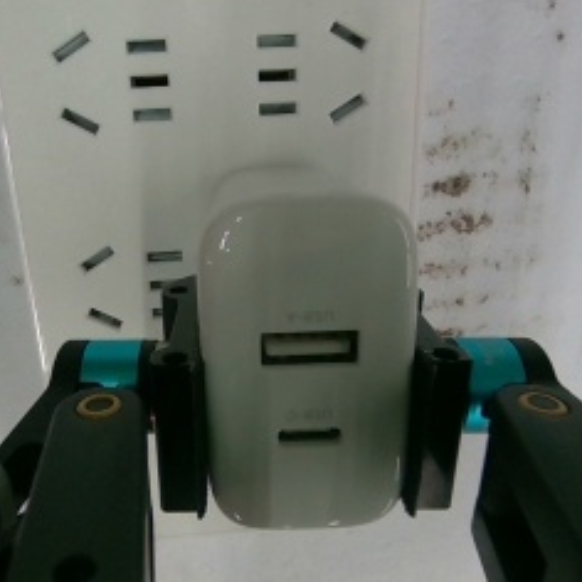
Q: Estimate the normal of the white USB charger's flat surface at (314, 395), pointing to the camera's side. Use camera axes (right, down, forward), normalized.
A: [0.14, 0.29, -0.95]
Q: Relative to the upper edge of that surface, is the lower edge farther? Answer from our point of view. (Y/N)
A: Y
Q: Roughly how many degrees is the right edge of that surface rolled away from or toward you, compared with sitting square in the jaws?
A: 2 degrees away.
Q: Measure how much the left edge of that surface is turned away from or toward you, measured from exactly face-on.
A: 11 degrees toward.
